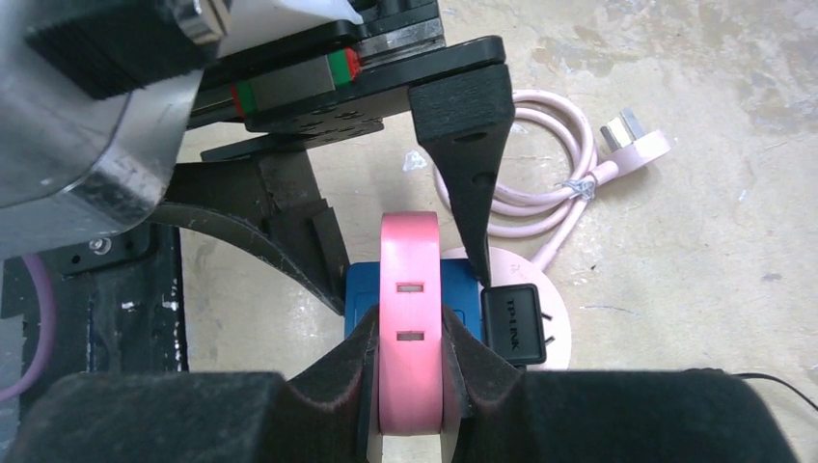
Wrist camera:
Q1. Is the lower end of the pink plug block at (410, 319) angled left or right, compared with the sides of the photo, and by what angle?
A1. right by 2°

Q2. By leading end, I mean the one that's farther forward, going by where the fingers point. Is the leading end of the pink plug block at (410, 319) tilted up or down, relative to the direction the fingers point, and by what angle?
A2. up by 26°

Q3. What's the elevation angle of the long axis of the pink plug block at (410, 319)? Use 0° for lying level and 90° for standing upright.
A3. 1°

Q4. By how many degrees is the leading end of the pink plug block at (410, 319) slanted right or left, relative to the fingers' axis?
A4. left by 2°

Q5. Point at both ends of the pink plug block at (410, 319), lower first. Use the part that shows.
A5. (413, 435) and (407, 212)

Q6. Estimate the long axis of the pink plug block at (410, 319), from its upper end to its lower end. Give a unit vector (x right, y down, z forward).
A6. [0.03, 0.95, -0.32]

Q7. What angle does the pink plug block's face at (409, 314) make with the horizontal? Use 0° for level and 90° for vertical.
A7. 6°

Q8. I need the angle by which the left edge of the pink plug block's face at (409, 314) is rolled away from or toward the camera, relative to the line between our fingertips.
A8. away by 1°

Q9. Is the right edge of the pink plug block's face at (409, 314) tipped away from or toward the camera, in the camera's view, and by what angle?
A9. toward by 1°

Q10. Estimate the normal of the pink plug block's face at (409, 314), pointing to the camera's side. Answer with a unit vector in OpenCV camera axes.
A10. [-0.03, -0.32, -0.95]

